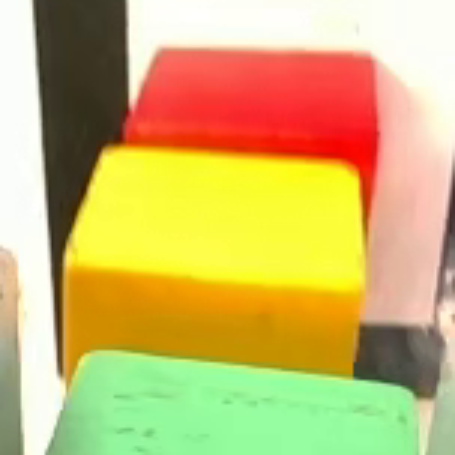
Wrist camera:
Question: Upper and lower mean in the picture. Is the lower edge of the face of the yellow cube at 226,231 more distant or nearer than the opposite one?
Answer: nearer

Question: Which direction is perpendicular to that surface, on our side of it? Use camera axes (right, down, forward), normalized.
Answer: [0.07, -0.87, -0.49]

